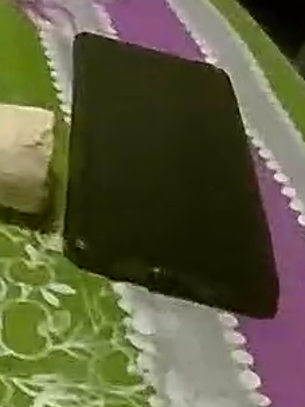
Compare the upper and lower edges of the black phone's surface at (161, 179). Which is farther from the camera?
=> upper
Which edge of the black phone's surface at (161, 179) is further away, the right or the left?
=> right
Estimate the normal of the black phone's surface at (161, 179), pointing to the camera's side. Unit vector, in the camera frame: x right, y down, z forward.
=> x=0.26, y=-0.78, z=-0.56
